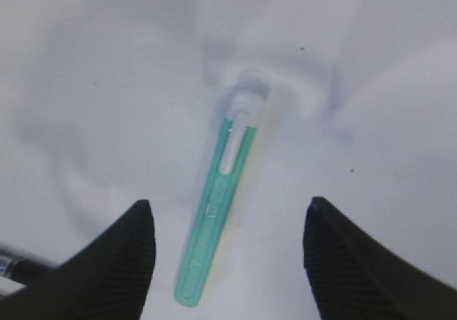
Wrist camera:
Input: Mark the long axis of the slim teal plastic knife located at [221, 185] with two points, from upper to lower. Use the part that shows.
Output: [254, 78] and [183, 305]
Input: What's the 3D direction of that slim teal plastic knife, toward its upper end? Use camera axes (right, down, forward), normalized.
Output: x=0.26, y=-0.83, z=-0.49
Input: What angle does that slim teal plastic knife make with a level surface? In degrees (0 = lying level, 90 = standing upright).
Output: 3°
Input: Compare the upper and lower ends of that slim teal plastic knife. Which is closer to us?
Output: The upper end
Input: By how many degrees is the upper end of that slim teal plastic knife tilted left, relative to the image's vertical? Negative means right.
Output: -17
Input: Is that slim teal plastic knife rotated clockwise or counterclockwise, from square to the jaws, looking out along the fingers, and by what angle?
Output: Clockwise by 15°
